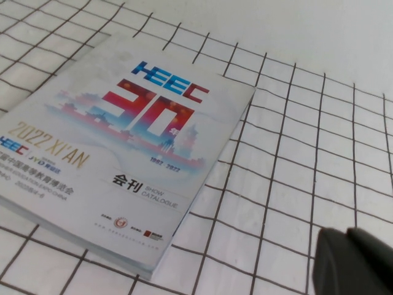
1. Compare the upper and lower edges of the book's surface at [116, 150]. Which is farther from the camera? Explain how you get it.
Normal (right, down, forward): x=0.22, y=-0.68, z=-0.70
Result: Upper
